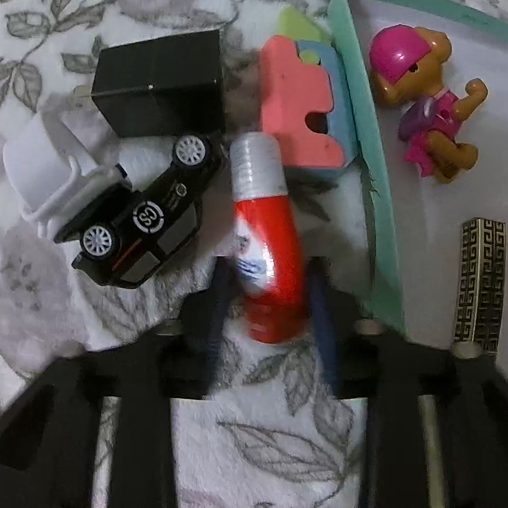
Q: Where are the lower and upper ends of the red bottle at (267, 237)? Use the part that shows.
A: (283, 341) and (251, 132)
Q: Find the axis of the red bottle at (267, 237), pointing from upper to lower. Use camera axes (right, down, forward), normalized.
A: (0.15, 0.99, 0.07)
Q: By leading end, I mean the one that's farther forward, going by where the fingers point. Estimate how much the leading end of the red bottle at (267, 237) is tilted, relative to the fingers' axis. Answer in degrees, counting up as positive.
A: 67
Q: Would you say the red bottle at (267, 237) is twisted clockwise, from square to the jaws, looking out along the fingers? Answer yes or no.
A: no
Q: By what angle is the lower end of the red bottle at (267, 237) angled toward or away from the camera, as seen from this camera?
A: 2 degrees away from the camera
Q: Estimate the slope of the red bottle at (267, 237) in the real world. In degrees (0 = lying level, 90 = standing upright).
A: 10 degrees
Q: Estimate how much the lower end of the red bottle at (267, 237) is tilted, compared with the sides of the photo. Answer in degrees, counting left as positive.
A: -9
